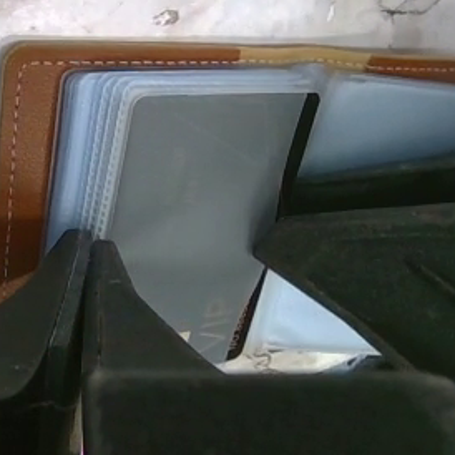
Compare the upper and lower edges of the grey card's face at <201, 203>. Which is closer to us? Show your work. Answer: Normal (right, down, forward): (0.55, 0.49, -0.68)
Result: Upper
